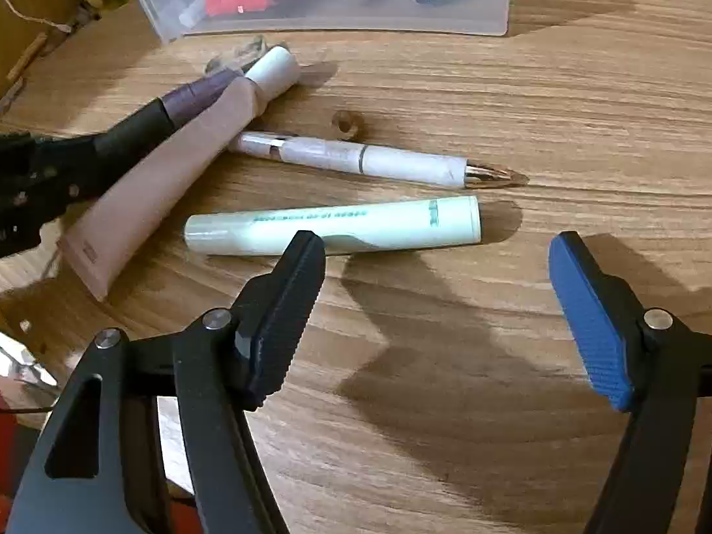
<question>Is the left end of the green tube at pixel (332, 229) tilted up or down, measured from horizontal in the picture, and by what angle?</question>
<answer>down by 3 degrees</answer>
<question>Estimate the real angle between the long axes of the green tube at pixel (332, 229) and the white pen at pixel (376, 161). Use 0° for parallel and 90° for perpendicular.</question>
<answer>15 degrees</answer>
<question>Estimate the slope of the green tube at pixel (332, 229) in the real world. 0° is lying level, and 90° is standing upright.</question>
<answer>1 degree</answer>
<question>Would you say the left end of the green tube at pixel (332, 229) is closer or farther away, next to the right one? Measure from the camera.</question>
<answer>farther away</answer>
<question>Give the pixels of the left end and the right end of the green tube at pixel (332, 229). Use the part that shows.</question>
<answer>(183, 232) and (481, 218)</answer>
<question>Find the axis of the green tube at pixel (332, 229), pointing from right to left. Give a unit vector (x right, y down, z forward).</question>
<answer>[-0.96, 0.04, 0.29]</answer>
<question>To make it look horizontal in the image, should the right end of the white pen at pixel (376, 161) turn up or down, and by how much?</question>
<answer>turn it up by 8 degrees</answer>
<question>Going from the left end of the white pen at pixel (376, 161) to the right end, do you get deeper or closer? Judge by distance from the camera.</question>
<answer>closer</answer>
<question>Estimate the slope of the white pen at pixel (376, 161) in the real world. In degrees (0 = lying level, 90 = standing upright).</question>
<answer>0 degrees</answer>
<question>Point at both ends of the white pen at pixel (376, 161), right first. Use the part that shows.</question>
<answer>(523, 180) and (230, 141)</answer>
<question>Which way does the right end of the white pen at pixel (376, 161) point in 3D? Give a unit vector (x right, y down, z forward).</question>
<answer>[0.92, 0.20, -0.35]</answer>
